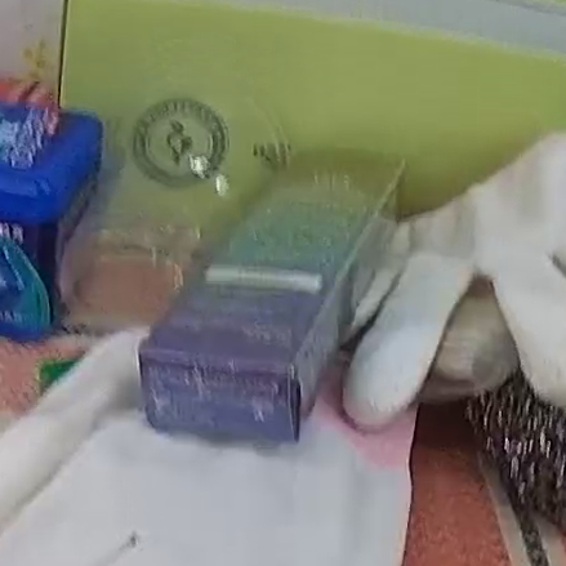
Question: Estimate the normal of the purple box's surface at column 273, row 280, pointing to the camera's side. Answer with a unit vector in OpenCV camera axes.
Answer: [0.01, -0.89, -0.45]

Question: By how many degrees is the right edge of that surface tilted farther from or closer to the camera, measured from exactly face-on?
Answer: 0 deg

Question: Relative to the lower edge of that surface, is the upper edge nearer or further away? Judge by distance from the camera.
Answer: Further away

